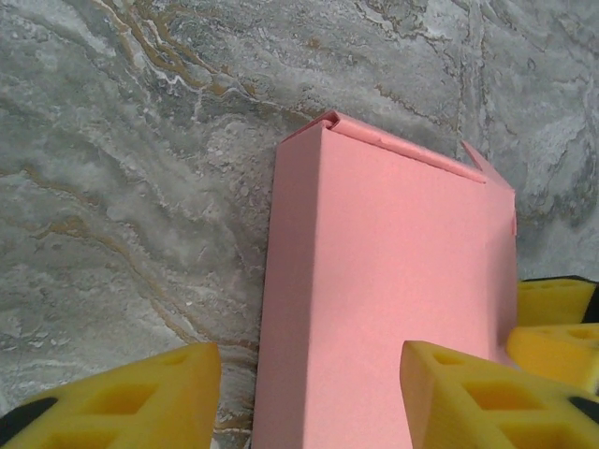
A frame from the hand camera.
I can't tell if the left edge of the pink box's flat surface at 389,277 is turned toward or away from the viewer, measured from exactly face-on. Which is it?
toward the viewer
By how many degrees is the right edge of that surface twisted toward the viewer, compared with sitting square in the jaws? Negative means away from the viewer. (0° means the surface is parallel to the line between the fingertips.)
-36
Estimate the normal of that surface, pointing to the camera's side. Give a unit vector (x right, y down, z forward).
(0.56, -0.07, -0.83)
